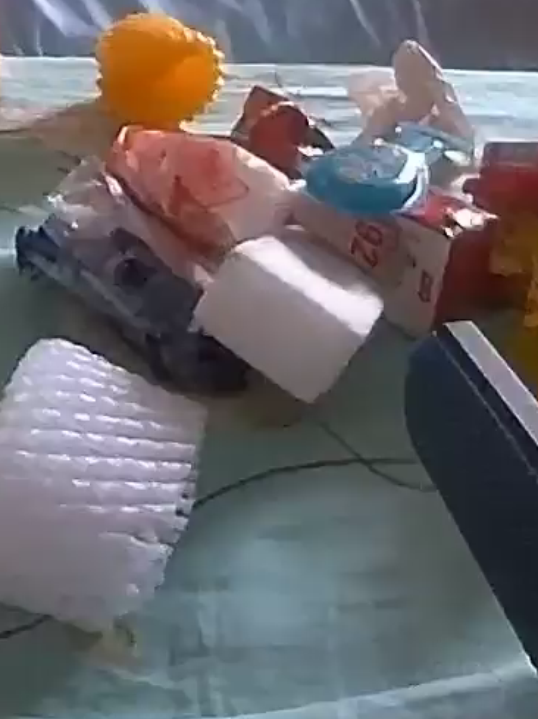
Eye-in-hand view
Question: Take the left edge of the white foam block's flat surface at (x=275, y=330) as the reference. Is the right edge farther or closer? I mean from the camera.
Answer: closer

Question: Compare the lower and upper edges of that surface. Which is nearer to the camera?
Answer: the upper edge

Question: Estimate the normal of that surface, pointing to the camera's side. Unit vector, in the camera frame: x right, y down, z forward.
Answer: (-0.26, 0.23, -0.94)

